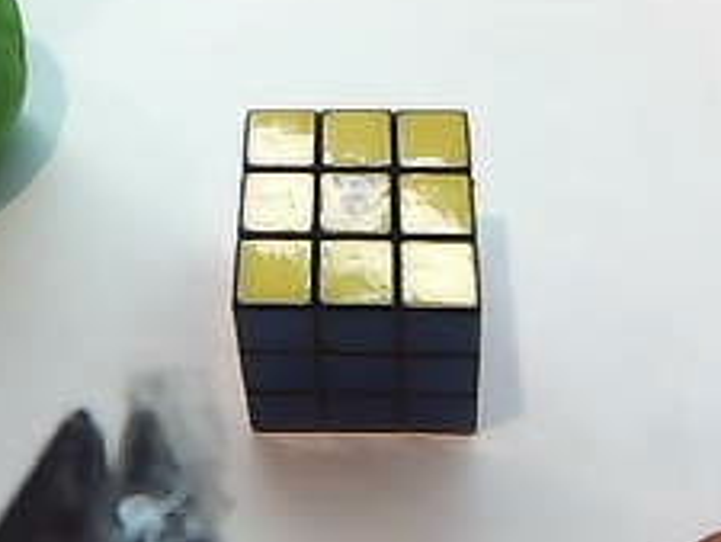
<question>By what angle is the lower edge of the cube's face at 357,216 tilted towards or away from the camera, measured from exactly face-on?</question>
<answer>Towards by 34 degrees</answer>
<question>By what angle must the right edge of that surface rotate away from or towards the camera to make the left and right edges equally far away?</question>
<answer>0 degrees</answer>
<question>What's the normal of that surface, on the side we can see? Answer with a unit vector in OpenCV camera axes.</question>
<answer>[0.00, -0.53, -0.85]</answer>
